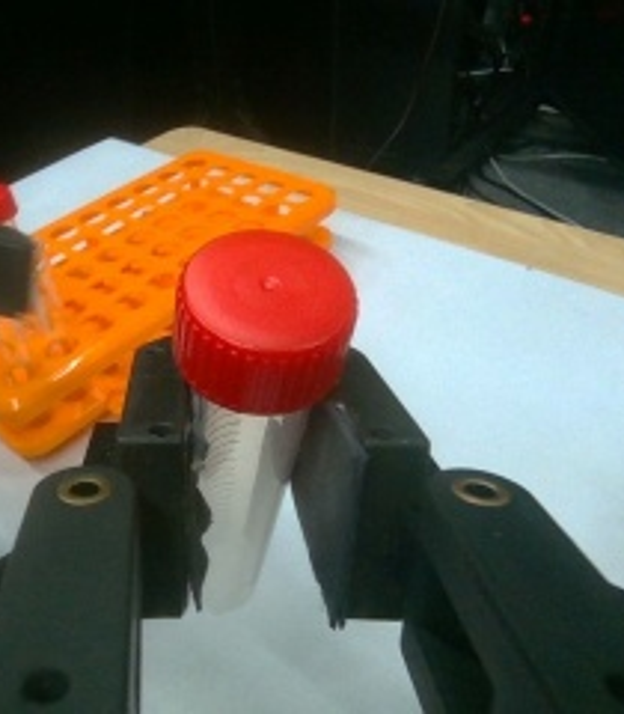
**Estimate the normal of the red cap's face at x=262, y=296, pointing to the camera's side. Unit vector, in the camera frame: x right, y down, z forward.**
[0.20, -0.61, -0.76]

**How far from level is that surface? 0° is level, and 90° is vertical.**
15°

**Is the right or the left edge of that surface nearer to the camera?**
The left edge

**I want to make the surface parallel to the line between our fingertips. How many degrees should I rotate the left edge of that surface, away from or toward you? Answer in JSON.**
{"turn": "away", "degrees": 2}

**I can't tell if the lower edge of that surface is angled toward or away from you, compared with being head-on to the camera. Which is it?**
Toward

